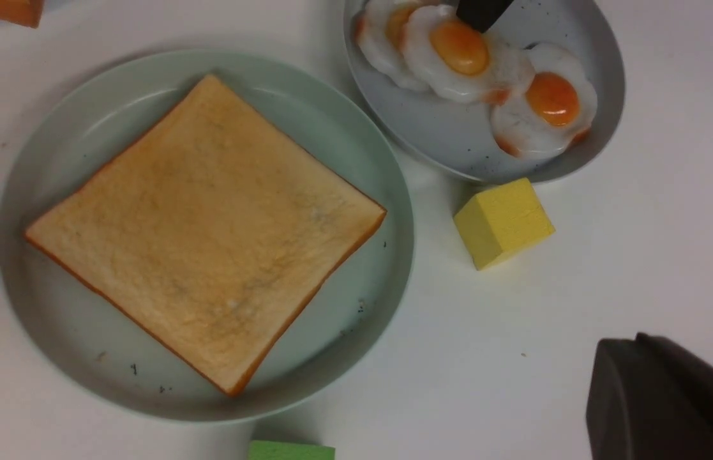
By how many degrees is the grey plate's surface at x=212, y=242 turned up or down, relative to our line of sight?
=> 18° up
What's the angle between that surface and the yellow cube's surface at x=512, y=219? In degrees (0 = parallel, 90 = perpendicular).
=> 0°
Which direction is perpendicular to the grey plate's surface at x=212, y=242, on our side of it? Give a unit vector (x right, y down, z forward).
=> (0.19, -0.32, -0.93)
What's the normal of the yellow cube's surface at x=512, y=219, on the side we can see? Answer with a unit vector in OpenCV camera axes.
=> (0.19, -0.32, -0.93)
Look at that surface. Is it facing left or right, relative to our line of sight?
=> right
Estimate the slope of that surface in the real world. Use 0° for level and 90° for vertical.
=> 1°
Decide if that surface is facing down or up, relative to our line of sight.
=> up
